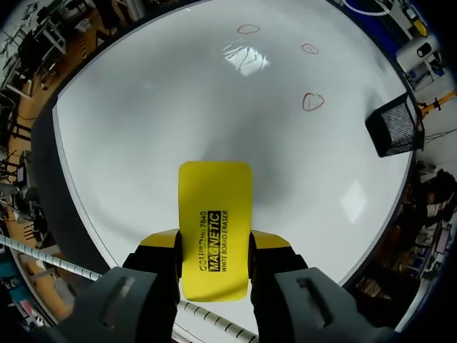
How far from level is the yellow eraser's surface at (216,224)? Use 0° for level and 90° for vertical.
5°

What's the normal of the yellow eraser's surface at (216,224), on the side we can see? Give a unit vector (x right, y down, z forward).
[0.11, -0.14, -0.98]

